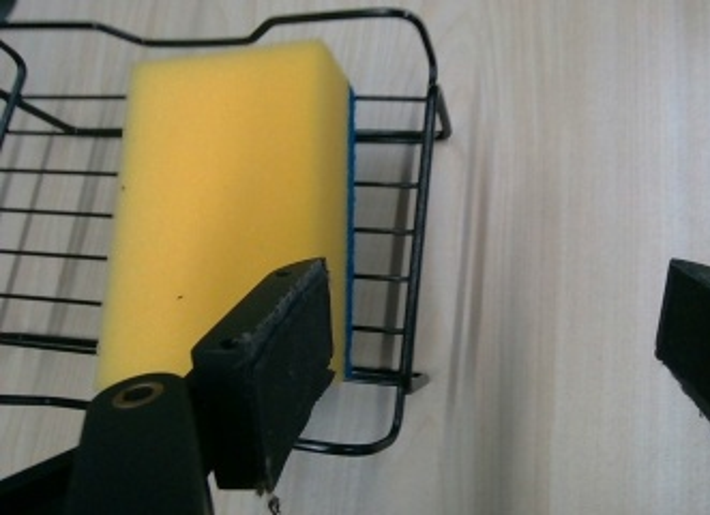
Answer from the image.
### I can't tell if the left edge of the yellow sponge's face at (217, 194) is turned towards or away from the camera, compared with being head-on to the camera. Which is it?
Away

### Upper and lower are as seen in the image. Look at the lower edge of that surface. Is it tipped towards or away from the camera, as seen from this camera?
Towards

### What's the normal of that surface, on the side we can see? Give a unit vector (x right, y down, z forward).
(-0.31, -0.15, -0.94)

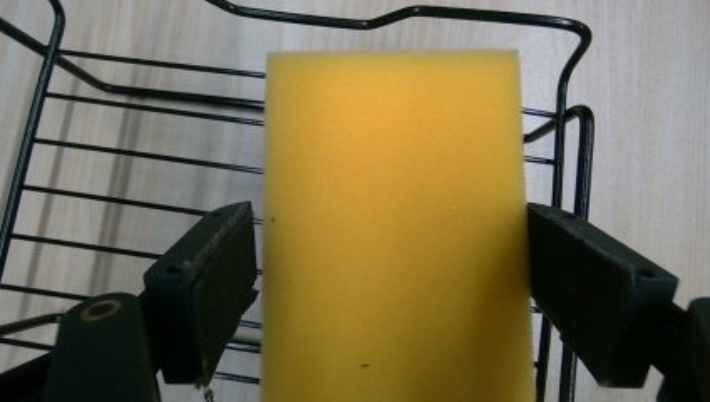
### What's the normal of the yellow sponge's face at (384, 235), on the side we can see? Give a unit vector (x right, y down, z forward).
(-0.01, -0.10, -1.00)

